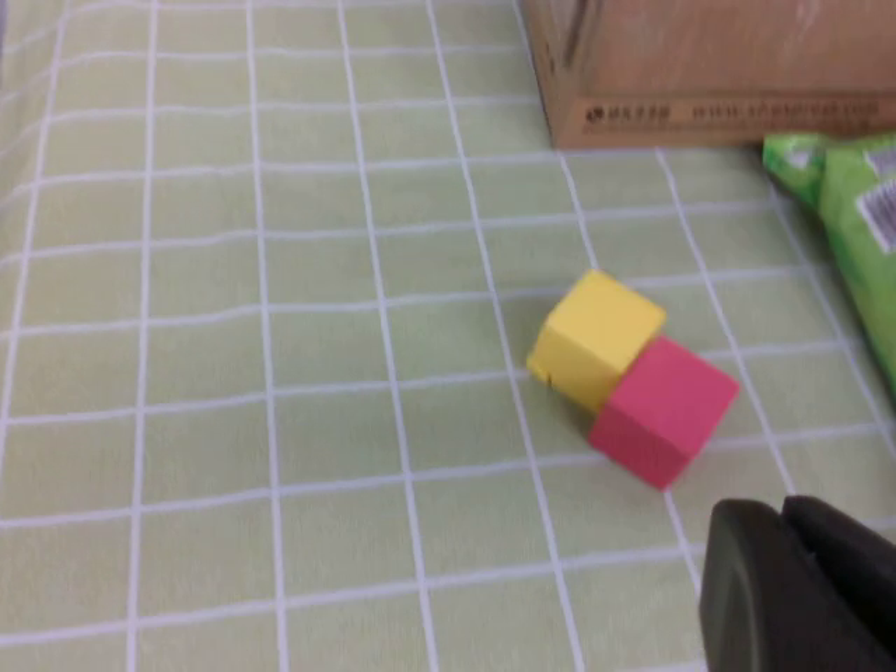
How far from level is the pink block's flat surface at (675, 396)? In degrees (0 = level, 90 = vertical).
2°

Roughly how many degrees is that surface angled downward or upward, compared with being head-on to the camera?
upward by 29°

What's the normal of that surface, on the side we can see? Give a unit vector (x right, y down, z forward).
x=0.09, y=-0.53, z=-0.84

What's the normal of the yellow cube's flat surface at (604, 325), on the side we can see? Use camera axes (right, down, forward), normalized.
x=0.06, y=-0.54, z=-0.84

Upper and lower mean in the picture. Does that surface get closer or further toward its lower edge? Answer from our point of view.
closer

